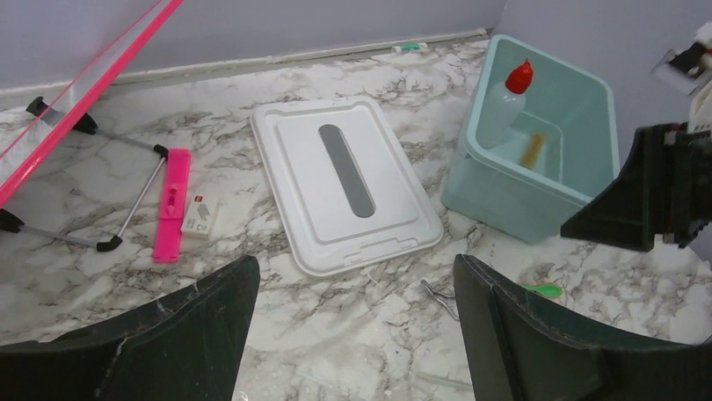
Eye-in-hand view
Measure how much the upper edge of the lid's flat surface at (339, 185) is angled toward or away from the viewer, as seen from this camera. Away by 36 degrees.
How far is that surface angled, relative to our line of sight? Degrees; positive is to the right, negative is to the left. 12
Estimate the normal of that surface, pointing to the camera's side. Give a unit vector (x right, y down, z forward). x=0.20, y=-0.55, z=-0.81
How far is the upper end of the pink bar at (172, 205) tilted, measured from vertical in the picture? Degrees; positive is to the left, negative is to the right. -8
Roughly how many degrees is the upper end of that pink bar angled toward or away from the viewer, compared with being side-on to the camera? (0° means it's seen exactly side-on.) Away by 30 degrees.
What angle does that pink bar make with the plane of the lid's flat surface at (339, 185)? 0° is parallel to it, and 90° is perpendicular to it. 3 degrees.
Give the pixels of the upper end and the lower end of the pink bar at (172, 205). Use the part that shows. (180, 148) and (164, 263)
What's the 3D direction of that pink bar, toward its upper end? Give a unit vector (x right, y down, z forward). x=-0.10, y=-0.86, z=0.50
